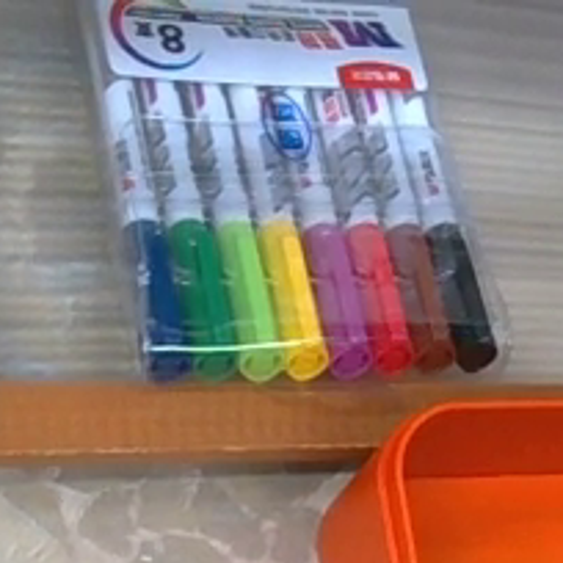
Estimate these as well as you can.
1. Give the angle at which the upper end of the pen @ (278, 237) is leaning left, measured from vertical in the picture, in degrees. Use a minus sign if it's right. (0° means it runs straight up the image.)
13
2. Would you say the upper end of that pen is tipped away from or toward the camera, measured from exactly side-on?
Away from the camera
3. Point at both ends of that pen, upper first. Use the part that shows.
(242, 84) and (312, 379)
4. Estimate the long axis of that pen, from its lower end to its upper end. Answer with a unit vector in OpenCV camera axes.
(-0.19, -0.83, 0.53)
